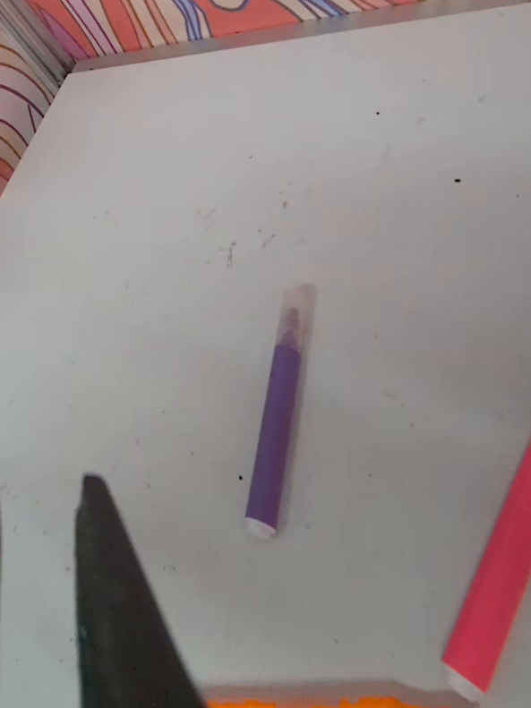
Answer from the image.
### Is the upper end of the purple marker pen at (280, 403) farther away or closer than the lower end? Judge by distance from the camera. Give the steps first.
Ends: upper (300, 282); lower (258, 536)
Axis, lower to upper (right, down, forward): (0.21, -0.90, 0.39)
Result: Farther away

